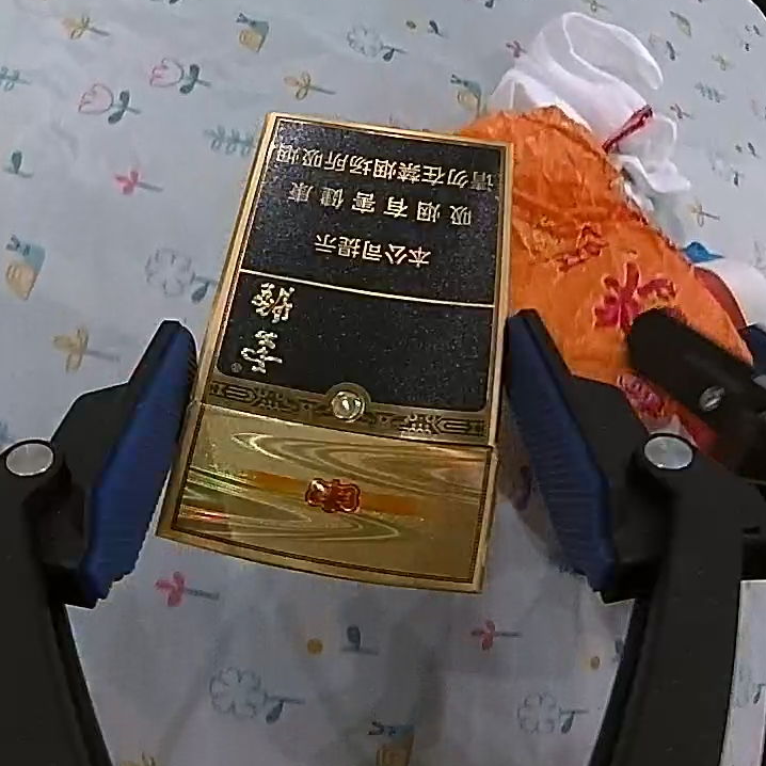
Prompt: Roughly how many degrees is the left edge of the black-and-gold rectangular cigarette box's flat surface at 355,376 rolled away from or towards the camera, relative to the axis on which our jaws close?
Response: 2° away

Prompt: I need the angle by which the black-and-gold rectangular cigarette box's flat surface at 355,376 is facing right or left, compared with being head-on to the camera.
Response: 0°

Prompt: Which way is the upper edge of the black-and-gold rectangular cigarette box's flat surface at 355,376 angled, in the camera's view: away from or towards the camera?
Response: Away

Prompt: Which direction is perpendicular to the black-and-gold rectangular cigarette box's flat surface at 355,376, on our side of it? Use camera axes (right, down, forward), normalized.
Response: [0.03, -0.26, -0.97]

